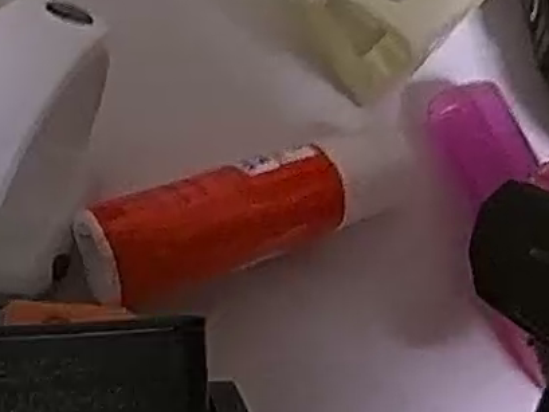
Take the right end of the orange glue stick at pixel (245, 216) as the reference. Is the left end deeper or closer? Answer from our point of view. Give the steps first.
Ends: left (82, 269); right (405, 159)
Axis, right to left (right, down, forward): [-0.84, 0.28, -0.47]
Result: Closer
